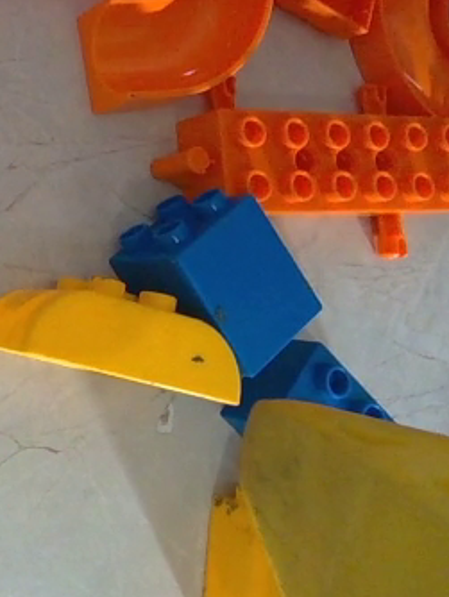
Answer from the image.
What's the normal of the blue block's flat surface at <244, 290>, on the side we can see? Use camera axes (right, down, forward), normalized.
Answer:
[0.65, -0.01, -0.76]
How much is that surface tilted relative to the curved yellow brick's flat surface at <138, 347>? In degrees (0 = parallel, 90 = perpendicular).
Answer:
1°.
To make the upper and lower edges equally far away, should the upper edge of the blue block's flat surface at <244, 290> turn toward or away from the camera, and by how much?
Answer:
Turn it toward the camera by 2°.
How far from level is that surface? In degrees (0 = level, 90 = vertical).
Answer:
1°.
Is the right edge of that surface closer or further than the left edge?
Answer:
Further.
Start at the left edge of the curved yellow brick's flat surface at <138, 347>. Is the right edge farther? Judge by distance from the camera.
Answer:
Yes.
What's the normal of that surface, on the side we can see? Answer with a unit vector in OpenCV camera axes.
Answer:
[0.66, 0.00, -0.75]
